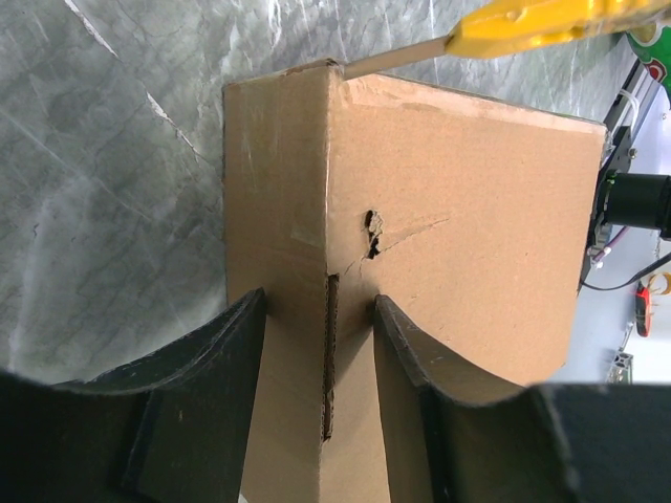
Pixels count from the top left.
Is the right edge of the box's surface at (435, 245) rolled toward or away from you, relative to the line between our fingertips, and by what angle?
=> away by 43°
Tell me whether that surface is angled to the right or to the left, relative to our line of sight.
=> right
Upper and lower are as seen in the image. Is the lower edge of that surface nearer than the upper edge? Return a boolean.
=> false
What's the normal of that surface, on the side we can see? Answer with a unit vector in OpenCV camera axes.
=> (0.68, 0.19, -0.71)
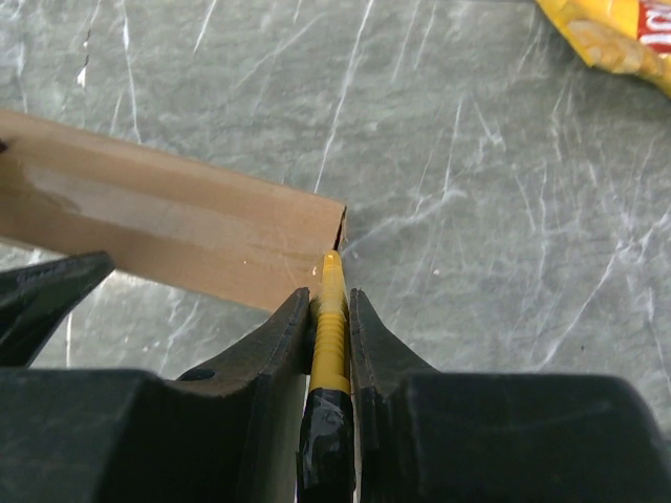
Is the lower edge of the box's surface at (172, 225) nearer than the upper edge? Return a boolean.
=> true
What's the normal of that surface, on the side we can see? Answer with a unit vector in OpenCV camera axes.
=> (0.04, -0.12, -0.99)
